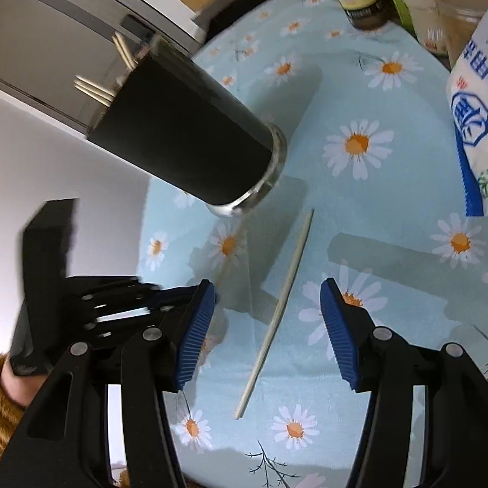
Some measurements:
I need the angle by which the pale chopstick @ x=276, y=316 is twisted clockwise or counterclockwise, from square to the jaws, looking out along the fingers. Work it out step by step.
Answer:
Ends: upper x=312, y=209; lower x=236, y=419
Axis, lower to upper (right, down, forward): (0.33, -0.94, 0.06)
Fingers: (0.08, -0.34, 0.94)
Result: Clockwise by 20°
